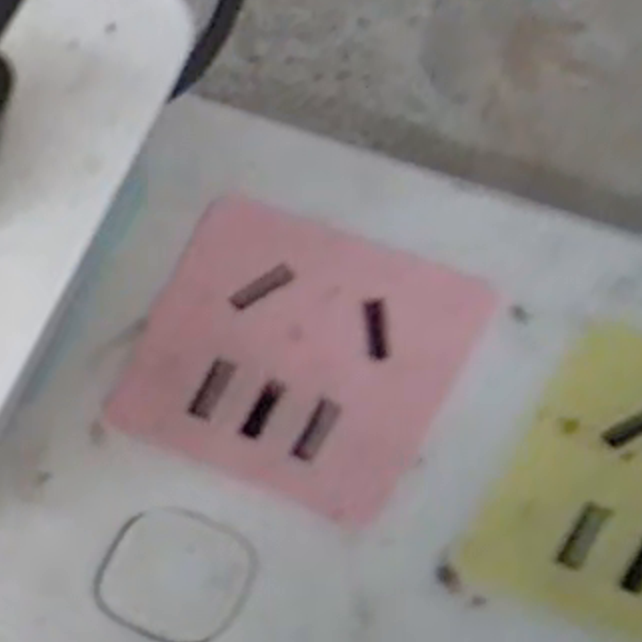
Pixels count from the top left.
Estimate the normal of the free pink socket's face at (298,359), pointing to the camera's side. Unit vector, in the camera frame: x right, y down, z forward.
(0.24, -0.28, -0.93)
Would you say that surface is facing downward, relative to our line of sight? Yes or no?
no
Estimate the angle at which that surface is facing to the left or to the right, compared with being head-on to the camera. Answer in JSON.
{"direction": "right", "degrees": 14}
